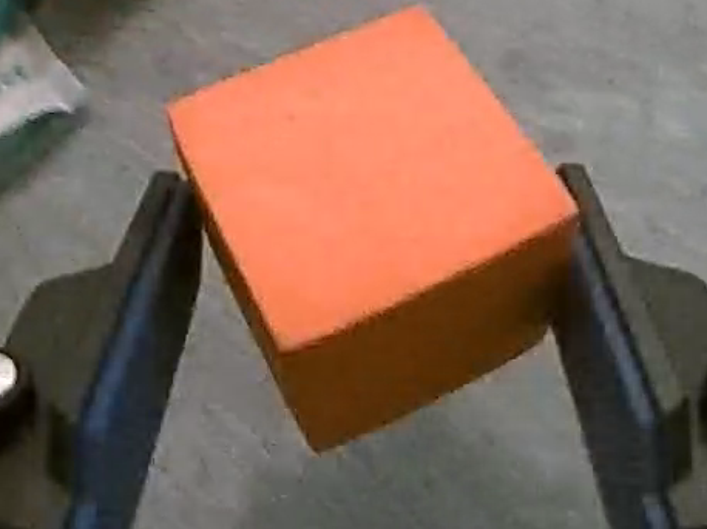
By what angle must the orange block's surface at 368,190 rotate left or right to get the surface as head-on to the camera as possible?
0 deg

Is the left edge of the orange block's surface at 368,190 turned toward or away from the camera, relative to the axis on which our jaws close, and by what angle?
1 deg toward

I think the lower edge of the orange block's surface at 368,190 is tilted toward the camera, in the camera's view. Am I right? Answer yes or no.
yes

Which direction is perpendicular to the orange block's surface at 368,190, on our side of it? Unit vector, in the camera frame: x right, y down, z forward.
(0.00, -0.50, -0.87)

